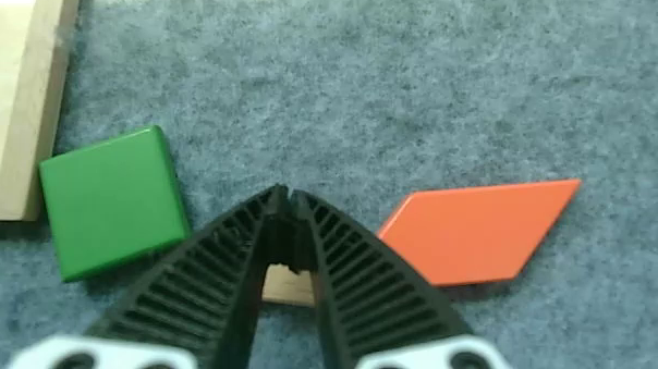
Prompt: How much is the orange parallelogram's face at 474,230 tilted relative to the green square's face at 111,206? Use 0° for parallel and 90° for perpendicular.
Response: 5°

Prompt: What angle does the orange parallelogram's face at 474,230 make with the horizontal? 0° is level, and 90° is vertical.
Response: 4°

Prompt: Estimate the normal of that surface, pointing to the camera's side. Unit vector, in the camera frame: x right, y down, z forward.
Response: [0.05, -0.04, -1.00]

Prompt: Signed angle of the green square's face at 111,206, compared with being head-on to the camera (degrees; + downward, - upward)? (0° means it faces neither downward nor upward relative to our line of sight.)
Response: -5

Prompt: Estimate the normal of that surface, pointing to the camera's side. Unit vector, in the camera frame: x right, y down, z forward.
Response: [-0.01, -0.11, -0.99]

